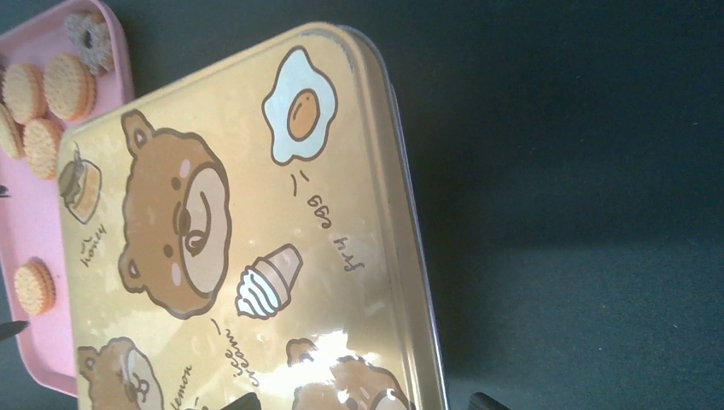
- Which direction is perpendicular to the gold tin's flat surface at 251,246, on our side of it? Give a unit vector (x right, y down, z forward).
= (-0.44, 0.08, -0.90)
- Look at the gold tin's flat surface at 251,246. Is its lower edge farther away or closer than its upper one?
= Farther away
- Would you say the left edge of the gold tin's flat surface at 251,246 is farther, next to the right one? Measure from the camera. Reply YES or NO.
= YES
